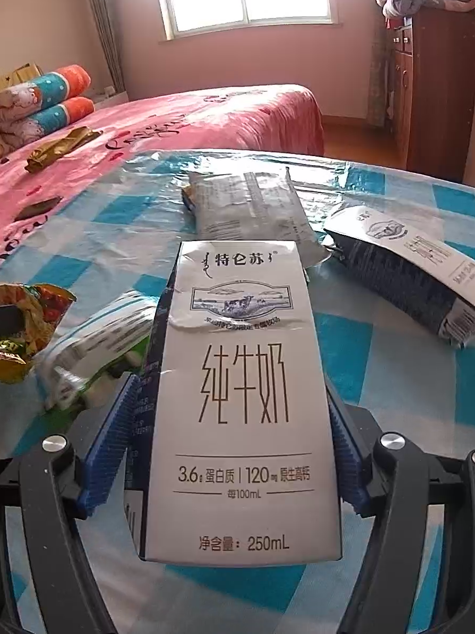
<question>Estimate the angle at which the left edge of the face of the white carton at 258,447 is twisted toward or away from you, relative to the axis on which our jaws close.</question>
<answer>away by 1°</answer>
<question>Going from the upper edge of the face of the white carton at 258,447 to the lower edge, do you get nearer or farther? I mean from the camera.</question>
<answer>nearer</answer>
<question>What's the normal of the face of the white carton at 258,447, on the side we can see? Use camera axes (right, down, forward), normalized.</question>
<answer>x=0.00, y=-0.61, z=-0.79</answer>
